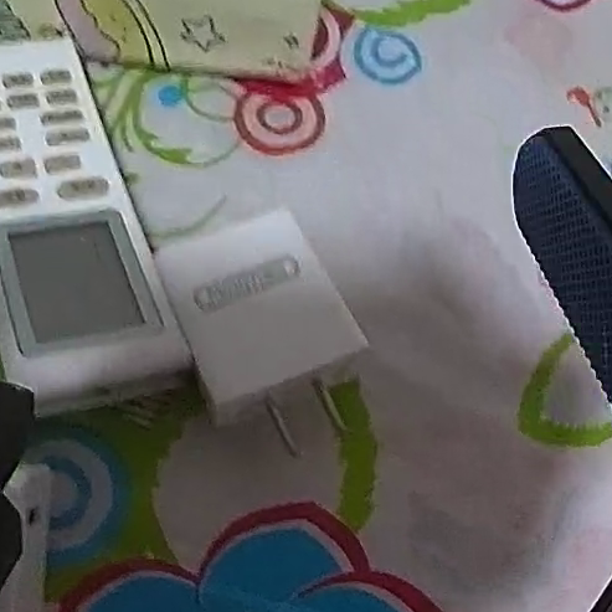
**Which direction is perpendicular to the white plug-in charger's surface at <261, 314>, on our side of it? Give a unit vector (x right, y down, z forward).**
[0.08, -0.40, -0.91]

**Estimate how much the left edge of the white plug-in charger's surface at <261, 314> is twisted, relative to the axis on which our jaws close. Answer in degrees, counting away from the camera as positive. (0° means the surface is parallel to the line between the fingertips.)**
1

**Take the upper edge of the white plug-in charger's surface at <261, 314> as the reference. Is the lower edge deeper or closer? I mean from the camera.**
Closer

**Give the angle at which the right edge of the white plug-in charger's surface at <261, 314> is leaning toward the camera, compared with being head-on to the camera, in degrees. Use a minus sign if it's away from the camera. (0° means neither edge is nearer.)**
-2

